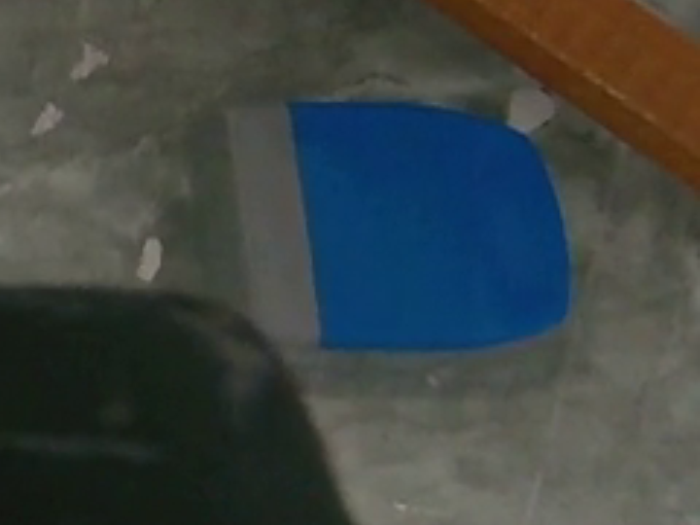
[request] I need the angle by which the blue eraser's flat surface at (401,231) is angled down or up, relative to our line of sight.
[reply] 5 degrees up
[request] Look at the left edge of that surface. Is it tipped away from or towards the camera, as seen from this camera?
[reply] Towards
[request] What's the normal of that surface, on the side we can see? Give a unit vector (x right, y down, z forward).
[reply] x=0.44, y=-0.06, z=-0.90
